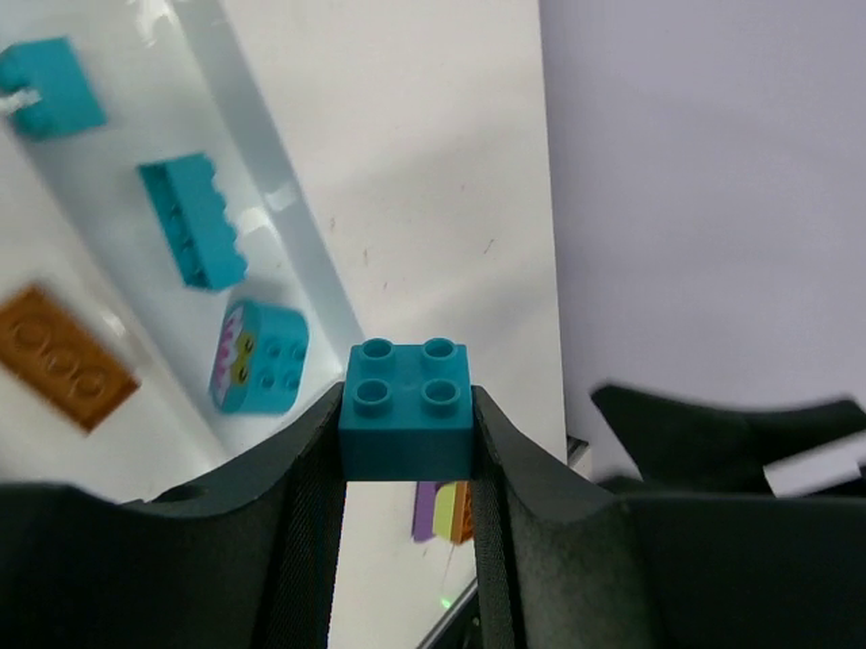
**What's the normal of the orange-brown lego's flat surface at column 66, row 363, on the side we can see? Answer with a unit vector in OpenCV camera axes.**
x=0.71, y=0.21, z=-0.67

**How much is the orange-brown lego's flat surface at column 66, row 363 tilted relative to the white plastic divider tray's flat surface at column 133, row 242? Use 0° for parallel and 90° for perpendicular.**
4°.

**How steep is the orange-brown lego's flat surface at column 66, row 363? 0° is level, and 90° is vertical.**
5°.

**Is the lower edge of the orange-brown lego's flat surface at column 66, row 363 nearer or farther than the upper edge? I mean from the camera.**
Farther.

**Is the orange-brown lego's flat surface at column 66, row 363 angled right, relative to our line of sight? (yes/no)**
Yes.

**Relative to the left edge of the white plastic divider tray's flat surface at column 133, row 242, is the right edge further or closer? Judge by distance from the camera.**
Further.

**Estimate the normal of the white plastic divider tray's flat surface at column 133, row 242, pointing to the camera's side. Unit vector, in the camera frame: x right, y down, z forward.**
x=0.76, y=0.16, z=-0.64

